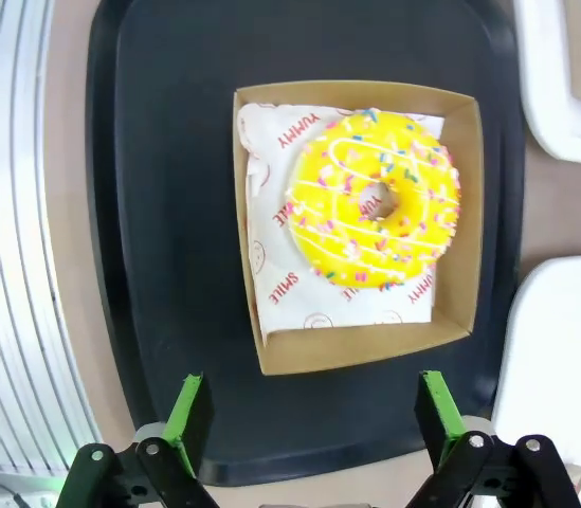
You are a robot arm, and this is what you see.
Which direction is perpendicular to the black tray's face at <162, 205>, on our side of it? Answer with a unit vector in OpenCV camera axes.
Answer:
(0.15, 0.20, -0.97)
